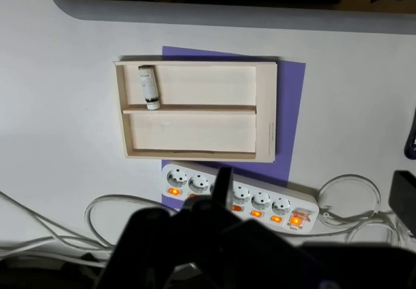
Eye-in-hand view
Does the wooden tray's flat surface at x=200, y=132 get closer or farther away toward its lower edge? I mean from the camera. Farther away.
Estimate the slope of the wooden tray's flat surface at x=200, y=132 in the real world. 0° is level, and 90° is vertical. 3 deg.
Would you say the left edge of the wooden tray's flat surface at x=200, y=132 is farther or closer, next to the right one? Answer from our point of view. Farther.
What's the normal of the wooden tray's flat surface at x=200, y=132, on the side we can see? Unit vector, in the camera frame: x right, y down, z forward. (-0.17, 0.39, -0.90)
